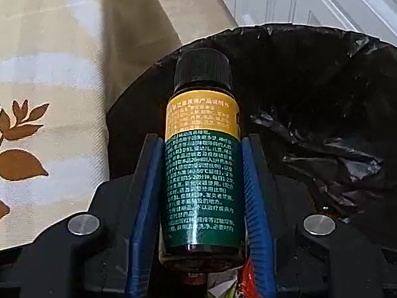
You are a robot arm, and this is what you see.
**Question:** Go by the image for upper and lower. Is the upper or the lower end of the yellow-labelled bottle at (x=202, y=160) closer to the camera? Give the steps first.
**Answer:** Ends: upper (x=206, y=48); lower (x=198, y=271)
Axis, lower to upper (right, down, forward): (0.04, -0.88, 0.48)
Result: The lower end.

